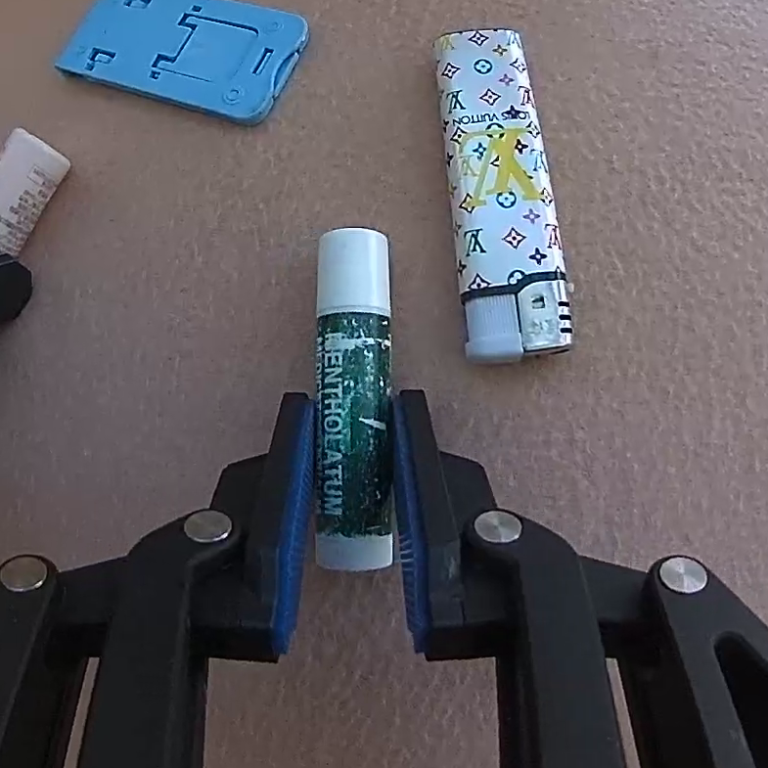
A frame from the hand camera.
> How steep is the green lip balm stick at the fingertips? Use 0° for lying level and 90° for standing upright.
0 deg
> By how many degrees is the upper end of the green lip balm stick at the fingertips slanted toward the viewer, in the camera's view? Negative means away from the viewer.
-6
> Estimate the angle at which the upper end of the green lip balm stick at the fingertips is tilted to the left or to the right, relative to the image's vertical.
Left by 1 deg
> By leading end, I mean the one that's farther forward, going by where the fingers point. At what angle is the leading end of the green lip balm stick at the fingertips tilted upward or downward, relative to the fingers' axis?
Up by 56 deg
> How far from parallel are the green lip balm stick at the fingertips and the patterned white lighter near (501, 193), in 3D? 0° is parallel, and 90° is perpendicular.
2 deg
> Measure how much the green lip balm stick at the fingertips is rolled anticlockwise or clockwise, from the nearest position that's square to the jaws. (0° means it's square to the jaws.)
Anticlockwise by 1 deg
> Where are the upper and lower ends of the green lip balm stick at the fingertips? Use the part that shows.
(350, 227) and (354, 572)
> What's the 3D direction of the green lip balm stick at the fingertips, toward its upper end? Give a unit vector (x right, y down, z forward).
(-0.02, -0.99, 0.12)
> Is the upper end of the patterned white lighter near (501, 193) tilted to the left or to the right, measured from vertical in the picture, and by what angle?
Left by 8 deg
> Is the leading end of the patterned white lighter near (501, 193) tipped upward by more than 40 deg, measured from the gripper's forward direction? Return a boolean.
True
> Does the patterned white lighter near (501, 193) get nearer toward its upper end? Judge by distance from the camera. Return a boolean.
False
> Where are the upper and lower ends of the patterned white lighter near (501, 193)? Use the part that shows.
(473, 28) and (522, 360)
